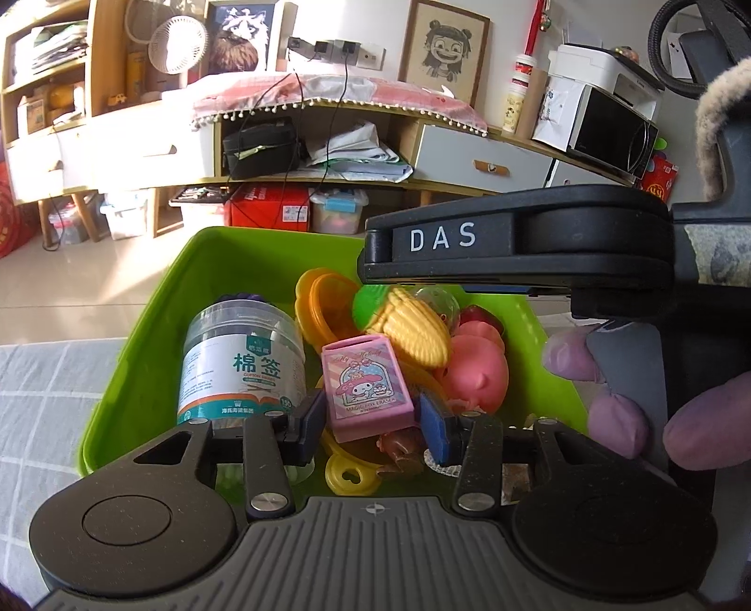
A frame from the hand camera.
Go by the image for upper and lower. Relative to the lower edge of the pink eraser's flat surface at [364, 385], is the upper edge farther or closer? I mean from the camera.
Farther.
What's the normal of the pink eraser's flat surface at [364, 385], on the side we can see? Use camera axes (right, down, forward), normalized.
x=-0.08, y=-0.78, z=-0.62
